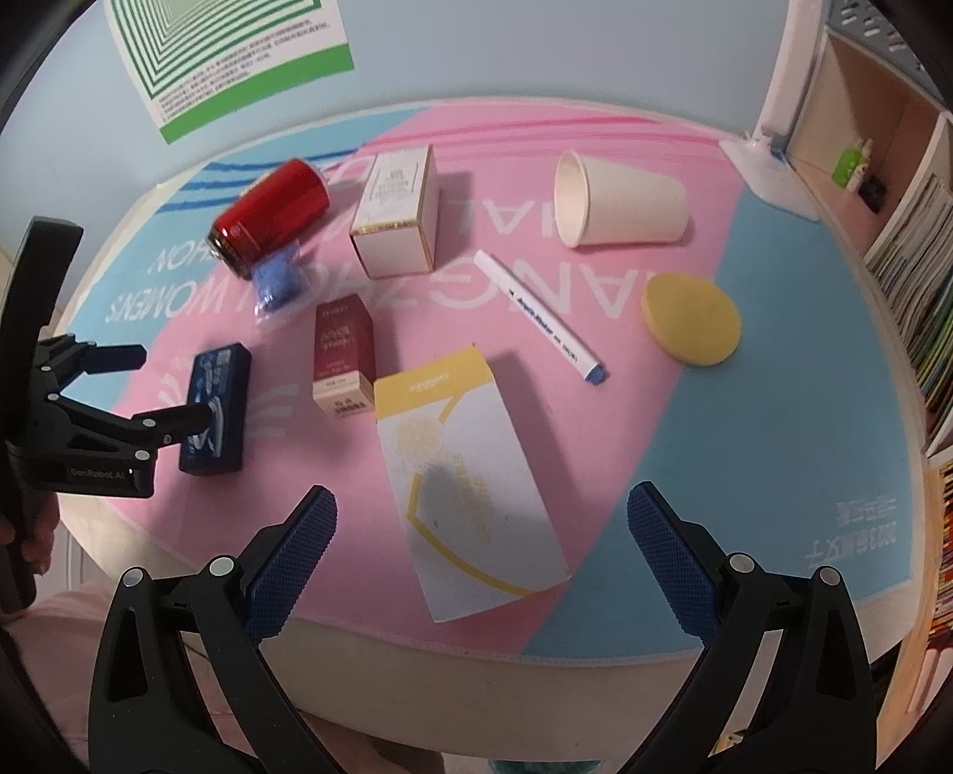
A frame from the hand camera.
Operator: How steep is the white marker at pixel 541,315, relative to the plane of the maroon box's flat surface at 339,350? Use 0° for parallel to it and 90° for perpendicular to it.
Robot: 1°
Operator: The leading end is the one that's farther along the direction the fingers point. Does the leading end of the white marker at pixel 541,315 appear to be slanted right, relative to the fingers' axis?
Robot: no
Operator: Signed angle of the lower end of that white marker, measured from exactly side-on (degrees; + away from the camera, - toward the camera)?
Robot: -30
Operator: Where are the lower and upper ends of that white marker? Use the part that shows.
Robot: 602,381 and 476,252
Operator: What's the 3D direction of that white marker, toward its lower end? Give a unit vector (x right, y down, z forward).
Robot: (0.53, 0.72, -0.44)
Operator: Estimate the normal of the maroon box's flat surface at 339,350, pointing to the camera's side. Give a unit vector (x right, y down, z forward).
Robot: (-0.11, -0.44, -0.89)
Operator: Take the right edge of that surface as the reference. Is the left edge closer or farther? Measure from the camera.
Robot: farther
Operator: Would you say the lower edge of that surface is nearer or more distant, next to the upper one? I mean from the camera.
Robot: nearer
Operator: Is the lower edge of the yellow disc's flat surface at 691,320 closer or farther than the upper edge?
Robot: closer
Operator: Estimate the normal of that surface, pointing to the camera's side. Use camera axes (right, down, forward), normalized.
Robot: (-0.13, -0.40, -0.91)
